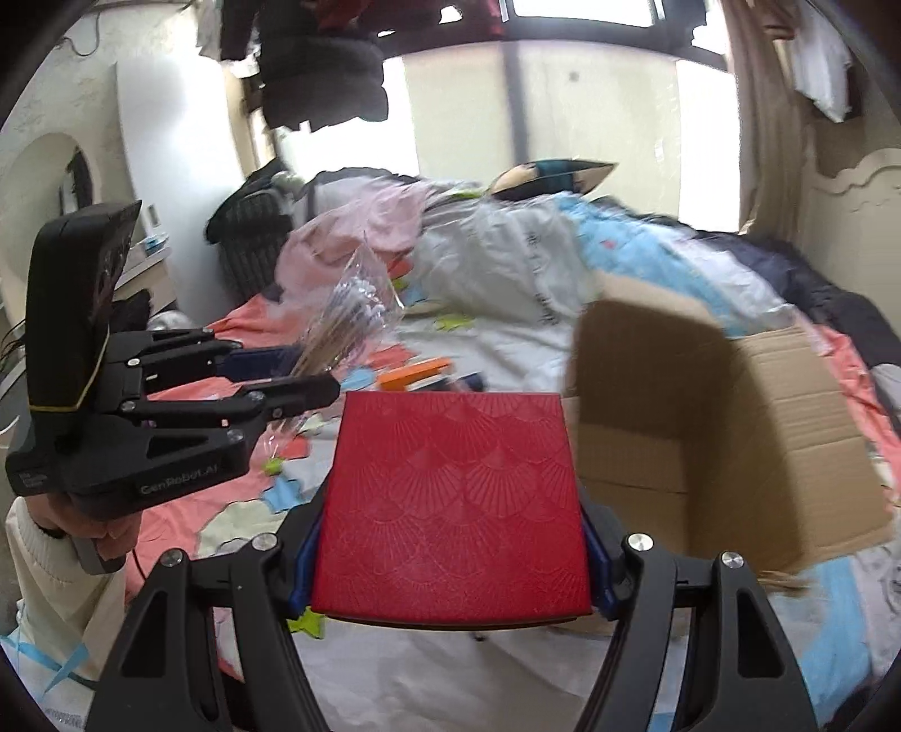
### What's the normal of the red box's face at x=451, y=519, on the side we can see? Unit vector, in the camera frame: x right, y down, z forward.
[-0.01, -0.67, -0.74]

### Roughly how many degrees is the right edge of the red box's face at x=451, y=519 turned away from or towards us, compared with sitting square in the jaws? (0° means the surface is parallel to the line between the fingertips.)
1 degree towards

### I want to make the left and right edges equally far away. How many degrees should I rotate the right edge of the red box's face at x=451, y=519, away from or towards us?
0 degrees

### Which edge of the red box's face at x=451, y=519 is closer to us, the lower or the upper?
Lower

